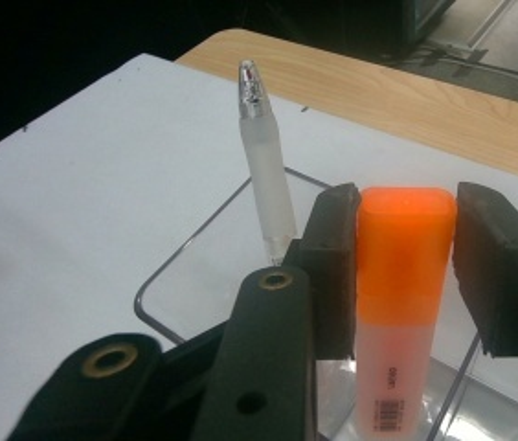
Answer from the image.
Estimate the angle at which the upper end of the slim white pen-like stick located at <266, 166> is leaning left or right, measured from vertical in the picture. 12° left.
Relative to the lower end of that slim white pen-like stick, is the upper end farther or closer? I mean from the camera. Closer.
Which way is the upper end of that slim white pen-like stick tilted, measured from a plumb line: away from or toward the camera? Away.
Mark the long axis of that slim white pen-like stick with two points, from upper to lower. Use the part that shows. <244, 61> and <286, 262>
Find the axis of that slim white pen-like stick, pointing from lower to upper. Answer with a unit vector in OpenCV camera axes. (-0.20, -0.92, -0.32)
